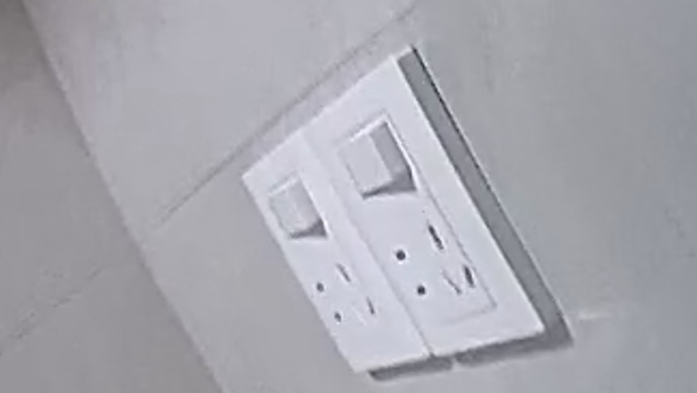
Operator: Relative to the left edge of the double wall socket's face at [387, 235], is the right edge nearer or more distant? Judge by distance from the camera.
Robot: nearer
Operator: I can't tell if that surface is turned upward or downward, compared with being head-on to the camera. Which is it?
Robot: downward
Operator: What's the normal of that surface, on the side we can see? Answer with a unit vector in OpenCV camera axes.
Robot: [-0.78, 0.51, -0.37]
